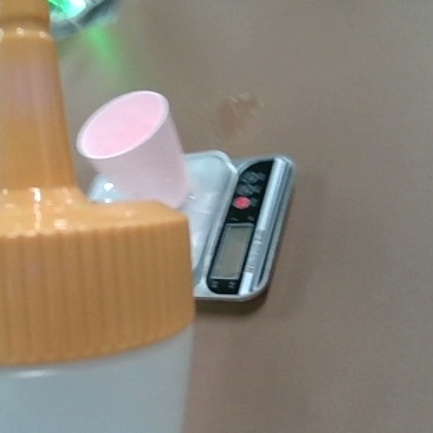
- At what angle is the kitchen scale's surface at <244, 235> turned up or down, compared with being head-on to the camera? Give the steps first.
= Normal (right, down, forward): (-0.32, -0.63, -0.70)
Result: up by 39°
